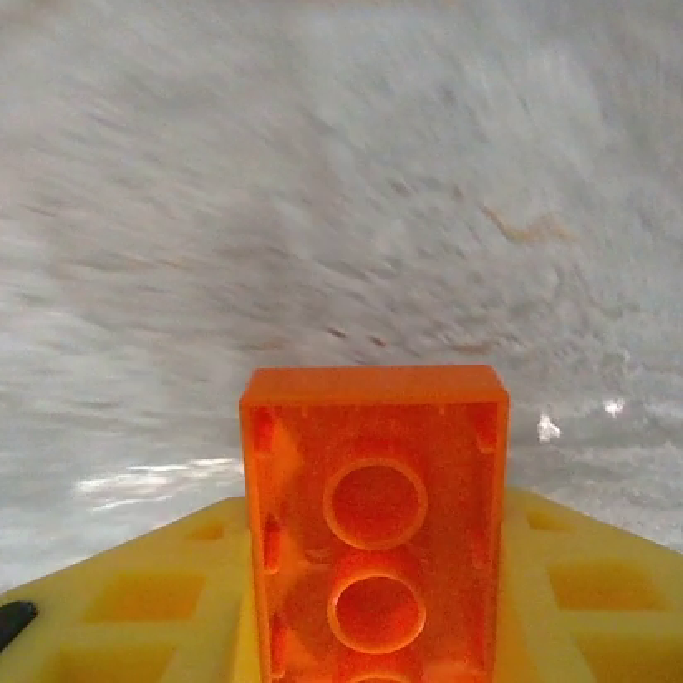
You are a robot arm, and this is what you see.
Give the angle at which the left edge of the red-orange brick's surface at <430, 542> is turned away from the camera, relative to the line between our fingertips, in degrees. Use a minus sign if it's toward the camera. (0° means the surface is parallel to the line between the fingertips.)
0
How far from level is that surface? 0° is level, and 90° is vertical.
6 deg
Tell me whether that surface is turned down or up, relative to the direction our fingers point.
Up
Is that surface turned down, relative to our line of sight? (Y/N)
Y
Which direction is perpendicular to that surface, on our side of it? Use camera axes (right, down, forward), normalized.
(-0.05, 0.19, -0.98)
